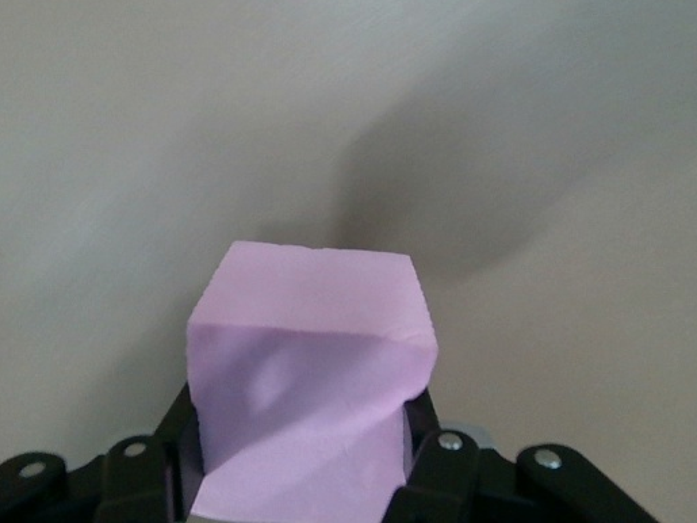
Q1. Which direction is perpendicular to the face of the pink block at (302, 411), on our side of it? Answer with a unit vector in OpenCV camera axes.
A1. x=0.00, y=0.35, z=-0.94

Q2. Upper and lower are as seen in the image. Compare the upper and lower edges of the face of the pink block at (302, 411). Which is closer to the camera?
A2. Upper

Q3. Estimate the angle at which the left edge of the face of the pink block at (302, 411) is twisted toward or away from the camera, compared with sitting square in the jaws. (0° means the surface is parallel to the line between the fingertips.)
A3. 1° away

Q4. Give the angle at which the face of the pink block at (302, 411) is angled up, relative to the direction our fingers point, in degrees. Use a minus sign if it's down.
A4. -7

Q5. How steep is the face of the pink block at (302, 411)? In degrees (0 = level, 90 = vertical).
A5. 2°

